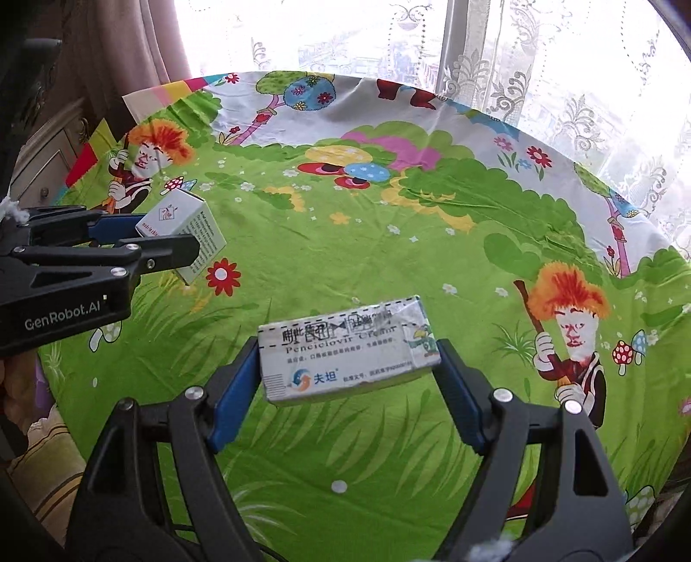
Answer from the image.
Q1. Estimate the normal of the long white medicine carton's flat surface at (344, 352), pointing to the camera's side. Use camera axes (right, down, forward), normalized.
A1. [0.02, -0.51, -0.86]

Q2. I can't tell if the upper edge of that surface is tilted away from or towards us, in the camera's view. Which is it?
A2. Away.

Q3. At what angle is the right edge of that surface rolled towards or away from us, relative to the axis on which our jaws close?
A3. Away by 2°.

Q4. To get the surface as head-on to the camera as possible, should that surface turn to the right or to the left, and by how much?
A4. Turn it left by 1°.

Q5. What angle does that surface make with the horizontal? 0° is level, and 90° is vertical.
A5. 2°.

